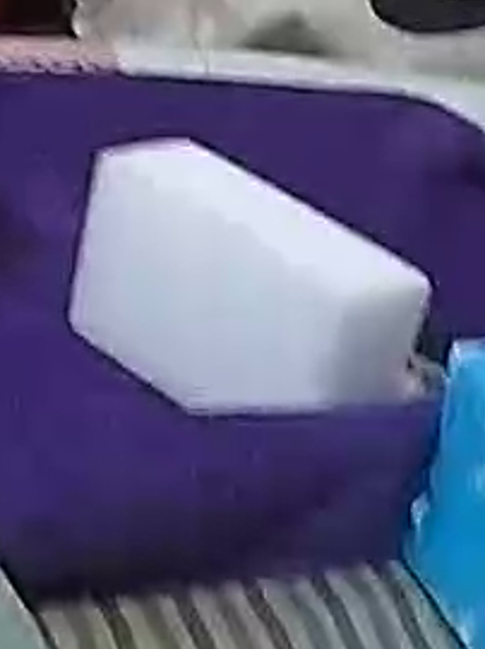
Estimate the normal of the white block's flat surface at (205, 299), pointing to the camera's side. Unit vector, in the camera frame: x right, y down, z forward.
(-0.68, 0.15, -0.72)

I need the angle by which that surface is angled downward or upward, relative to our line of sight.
down by 11°

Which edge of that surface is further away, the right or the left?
left

